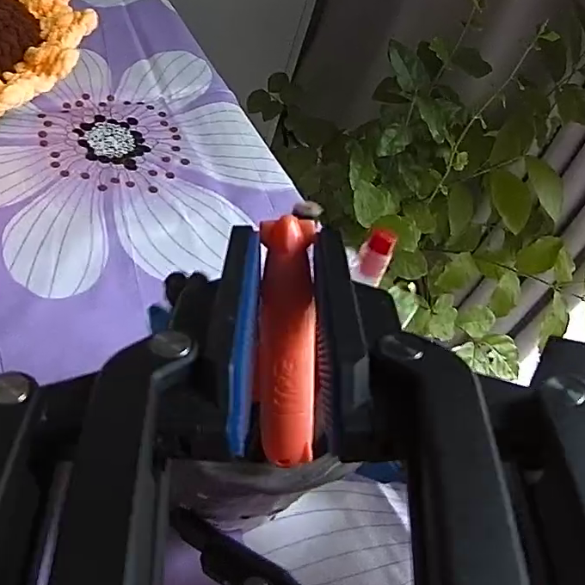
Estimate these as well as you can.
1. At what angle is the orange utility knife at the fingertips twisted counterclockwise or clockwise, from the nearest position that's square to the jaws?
1° counterclockwise
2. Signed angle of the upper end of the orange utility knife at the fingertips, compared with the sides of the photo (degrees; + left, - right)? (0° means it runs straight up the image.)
1
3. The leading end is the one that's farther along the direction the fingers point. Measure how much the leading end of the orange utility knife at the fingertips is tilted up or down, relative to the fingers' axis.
56° up
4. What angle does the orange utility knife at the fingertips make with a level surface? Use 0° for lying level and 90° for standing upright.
34°
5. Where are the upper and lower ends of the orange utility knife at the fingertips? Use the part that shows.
<286, 205> and <289, 467>
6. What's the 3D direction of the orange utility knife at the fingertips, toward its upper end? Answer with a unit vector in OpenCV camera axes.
(-0.01, -1.00, -0.02)
